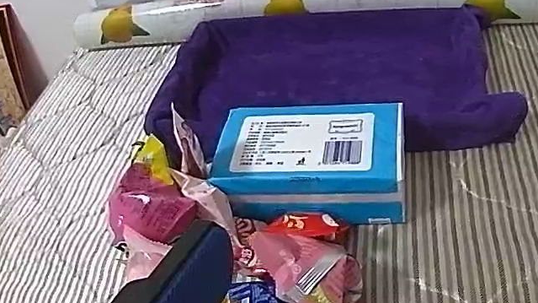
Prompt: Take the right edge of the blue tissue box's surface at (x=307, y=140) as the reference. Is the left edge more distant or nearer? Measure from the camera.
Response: more distant

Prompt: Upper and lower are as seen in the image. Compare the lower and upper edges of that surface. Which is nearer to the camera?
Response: lower

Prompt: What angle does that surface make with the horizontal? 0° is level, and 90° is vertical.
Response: 2°

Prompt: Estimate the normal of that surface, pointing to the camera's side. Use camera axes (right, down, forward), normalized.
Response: [-0.23, -0.69, -0.69]

